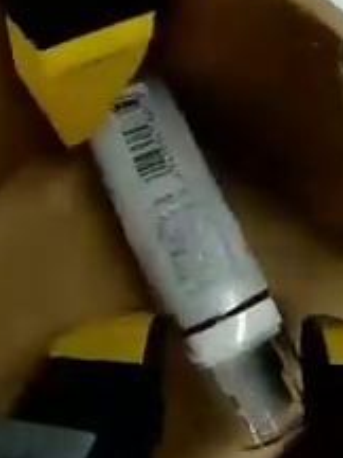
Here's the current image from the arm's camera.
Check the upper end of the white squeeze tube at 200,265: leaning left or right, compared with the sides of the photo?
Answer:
left
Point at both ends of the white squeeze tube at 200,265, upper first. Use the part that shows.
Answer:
126,86 and 281,437
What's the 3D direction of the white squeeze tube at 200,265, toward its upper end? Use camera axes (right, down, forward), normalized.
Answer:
(-0.38, -0.92, 0.11)
